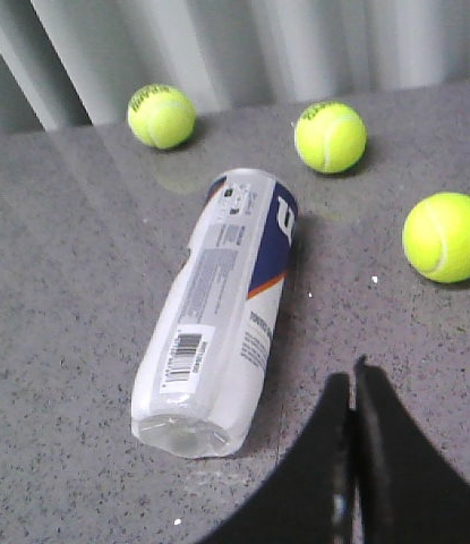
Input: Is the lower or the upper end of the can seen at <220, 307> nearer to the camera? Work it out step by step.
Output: Ends: upper <263, 171>; lower <174, 454>
Axis, lower to upper (right, down, forward): (0.22, -0.75, 0.62)
Result: The lower end.
